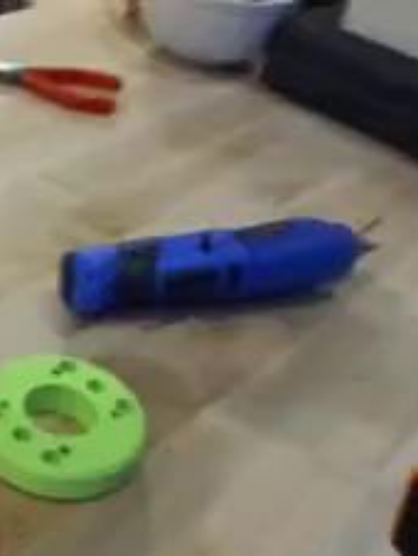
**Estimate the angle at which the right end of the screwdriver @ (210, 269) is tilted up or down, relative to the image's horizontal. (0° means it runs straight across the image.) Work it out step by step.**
Ends: right (372, 248); left (61, 289)
Result: Up by 7°.

